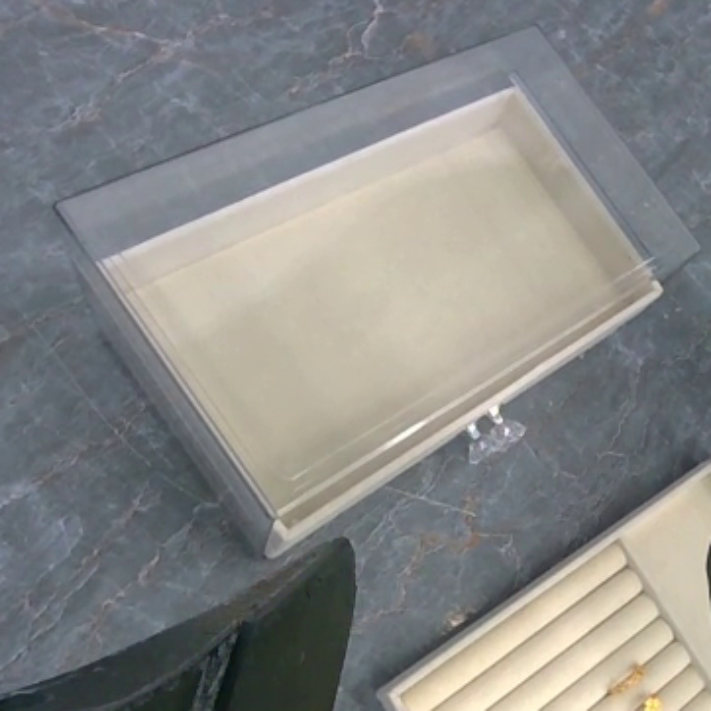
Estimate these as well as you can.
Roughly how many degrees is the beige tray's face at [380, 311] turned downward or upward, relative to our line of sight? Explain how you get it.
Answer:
Normal (right, down, forward): [0.16, -0.37, -0.92]
Result: Upward by 25°
